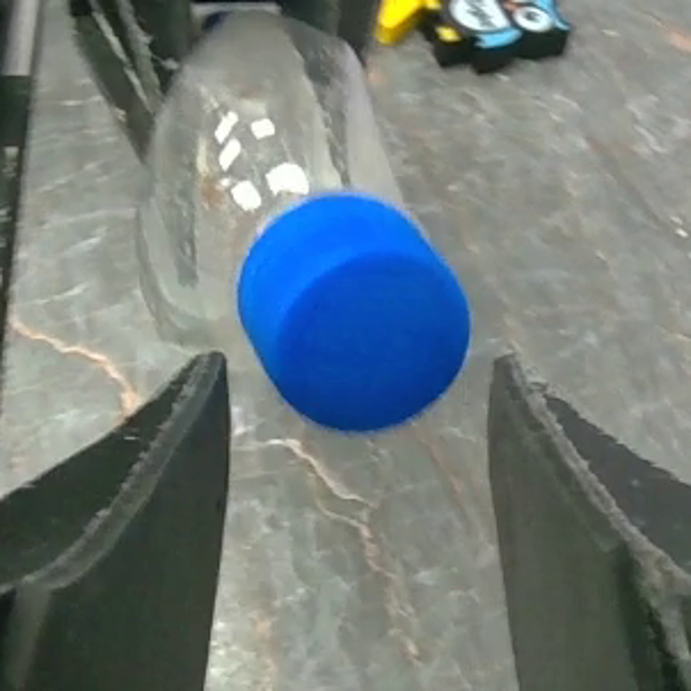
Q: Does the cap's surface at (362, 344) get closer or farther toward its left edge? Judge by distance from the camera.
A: Closer.
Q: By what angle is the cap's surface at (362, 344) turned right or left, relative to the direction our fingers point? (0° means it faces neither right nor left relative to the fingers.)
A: Right by 19 degrees.
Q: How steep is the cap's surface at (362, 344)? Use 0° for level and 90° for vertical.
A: 56 degrees.
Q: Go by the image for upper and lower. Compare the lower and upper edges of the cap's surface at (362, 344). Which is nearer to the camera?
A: The upper edge.
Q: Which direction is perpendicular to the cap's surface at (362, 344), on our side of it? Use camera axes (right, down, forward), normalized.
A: (0.25, 0.38, -0.89)
